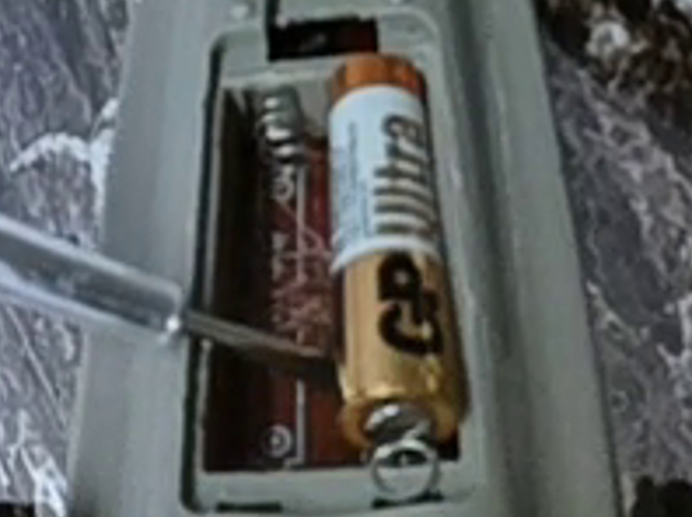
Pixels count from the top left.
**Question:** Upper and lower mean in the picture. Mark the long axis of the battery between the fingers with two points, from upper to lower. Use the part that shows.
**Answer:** [370, 53] and [408, 456]

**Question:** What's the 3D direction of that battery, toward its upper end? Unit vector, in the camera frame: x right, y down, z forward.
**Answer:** (-0.06, -0.85, 0.53)

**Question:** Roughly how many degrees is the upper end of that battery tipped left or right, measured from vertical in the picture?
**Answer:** left by 5°

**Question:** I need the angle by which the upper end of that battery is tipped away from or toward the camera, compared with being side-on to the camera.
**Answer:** away by 33°

